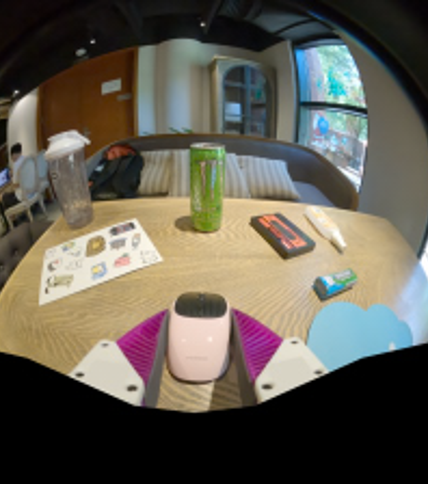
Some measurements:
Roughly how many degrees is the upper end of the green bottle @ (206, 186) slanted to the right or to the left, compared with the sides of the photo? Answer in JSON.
{"direction": "right", "degrees": 2}
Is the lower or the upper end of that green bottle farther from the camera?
the lower end
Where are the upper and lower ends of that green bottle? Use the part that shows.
(208, 143) and (205, 230)
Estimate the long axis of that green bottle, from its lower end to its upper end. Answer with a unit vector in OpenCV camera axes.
(0.06, -0.82, -0.57)
